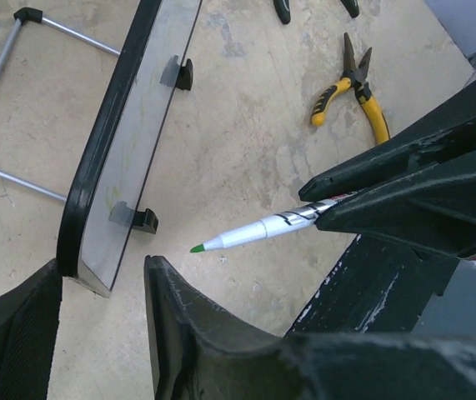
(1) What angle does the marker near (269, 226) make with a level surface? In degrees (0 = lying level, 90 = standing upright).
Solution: 27°
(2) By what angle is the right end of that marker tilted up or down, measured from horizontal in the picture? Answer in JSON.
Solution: {"direction": "up", "degrees": 19}
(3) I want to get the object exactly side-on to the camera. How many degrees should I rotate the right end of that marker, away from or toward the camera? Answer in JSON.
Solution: {"turn": "toward", "degrees": 14}
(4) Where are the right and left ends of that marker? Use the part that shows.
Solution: (359, 195) and (191, 253)
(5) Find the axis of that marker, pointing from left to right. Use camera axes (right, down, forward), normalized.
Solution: (0.92, -0.34, 0.18)
